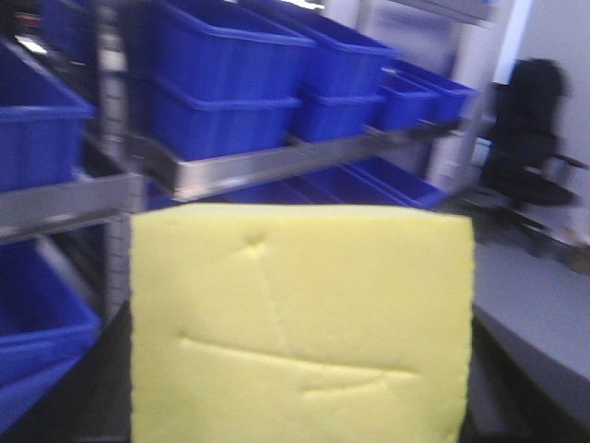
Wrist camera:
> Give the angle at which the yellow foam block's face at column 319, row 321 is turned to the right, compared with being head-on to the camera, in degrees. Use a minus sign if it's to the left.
6
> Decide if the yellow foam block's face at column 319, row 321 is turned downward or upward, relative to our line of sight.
downward
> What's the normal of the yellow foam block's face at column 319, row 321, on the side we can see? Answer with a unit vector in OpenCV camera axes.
[0.04, 0.08, -1.00]
